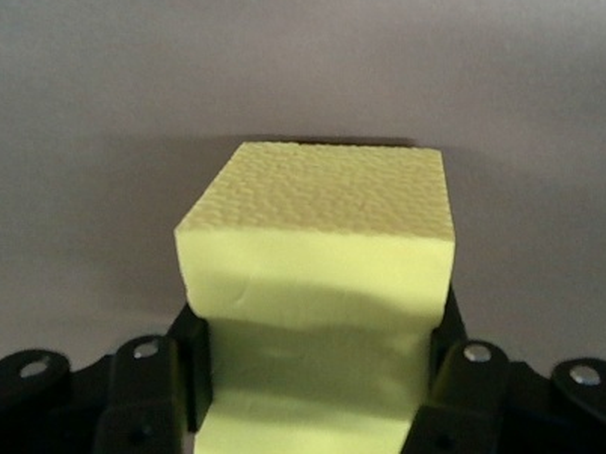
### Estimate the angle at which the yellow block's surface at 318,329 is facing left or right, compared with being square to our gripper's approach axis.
2 degrees left

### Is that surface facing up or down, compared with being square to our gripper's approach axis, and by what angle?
10 degrees down

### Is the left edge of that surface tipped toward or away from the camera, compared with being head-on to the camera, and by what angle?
7 degrees away

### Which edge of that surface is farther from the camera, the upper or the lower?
lower

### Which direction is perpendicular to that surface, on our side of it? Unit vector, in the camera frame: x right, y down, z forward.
(-0.12, 0.47, -0.88)

